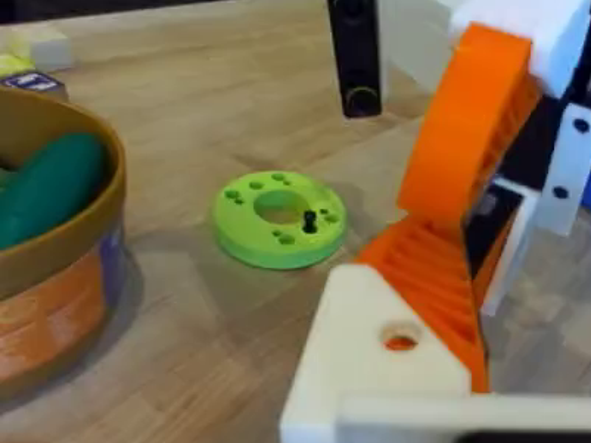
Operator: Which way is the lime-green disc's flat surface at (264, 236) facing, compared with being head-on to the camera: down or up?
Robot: up
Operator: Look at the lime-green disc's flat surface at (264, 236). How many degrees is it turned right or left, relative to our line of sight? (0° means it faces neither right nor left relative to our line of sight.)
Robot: right by 3°
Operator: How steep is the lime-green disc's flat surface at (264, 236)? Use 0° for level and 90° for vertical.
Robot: 1°
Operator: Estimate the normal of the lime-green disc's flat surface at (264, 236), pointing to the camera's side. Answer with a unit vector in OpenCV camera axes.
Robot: (0.07, -0.74, -0.67)
